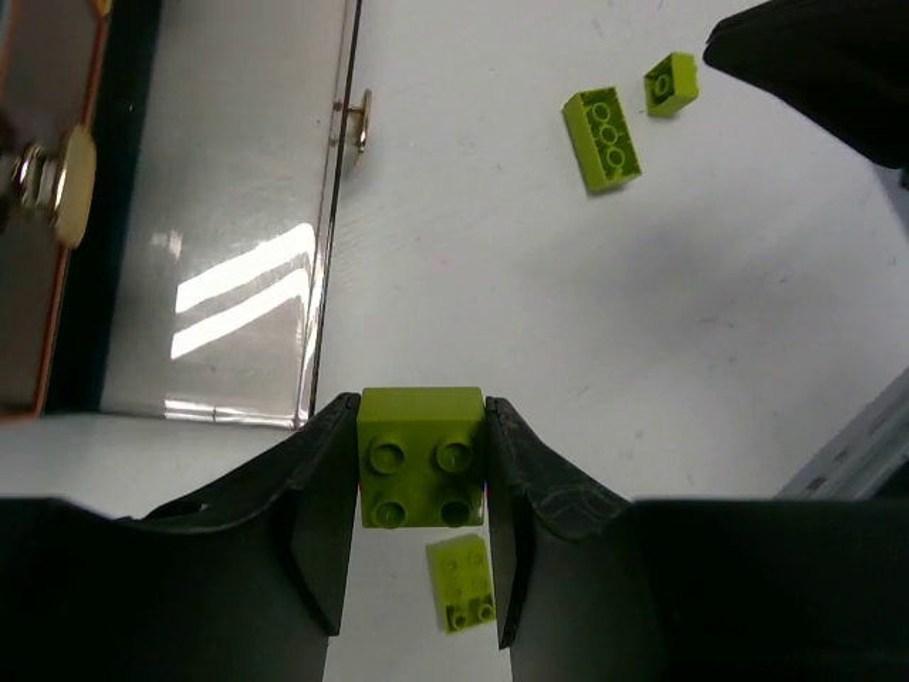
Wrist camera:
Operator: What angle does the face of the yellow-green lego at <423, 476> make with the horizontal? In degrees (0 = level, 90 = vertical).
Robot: 31 degrees.
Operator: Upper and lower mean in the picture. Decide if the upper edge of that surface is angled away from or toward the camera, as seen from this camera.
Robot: Toward.
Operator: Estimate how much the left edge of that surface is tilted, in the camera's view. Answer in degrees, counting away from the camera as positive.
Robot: -2
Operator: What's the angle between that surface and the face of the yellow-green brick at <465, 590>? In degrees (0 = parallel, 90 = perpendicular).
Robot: 31 degrees.
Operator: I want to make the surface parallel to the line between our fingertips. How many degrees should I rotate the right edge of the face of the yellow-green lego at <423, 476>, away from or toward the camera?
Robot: Turn it toward the camera by 4 degrees.
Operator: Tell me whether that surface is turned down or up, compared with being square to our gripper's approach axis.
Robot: Up.
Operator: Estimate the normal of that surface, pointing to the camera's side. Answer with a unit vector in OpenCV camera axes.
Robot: [0.07, 0.39, -0.92]
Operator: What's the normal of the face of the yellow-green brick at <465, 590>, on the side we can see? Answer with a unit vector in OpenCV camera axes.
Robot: [0.28, -0.09, -0.95]
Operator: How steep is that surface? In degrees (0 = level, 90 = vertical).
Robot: 2 degrees.
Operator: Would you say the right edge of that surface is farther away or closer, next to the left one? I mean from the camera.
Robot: Farther away.
